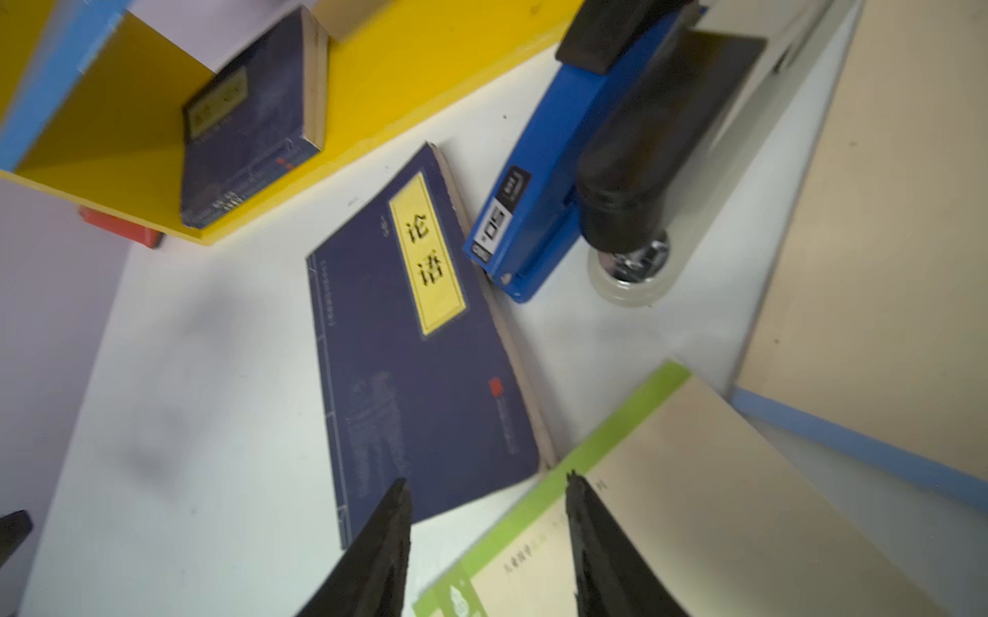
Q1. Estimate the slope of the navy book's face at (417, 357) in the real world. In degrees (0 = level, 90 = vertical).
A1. 2 degrees

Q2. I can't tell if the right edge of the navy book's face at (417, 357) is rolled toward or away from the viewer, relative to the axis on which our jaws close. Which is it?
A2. toward

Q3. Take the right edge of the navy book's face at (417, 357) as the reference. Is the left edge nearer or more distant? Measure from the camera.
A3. more distant

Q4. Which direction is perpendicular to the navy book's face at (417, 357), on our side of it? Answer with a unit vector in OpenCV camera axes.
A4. x=-0.49, y=-0.18, z=-0.85

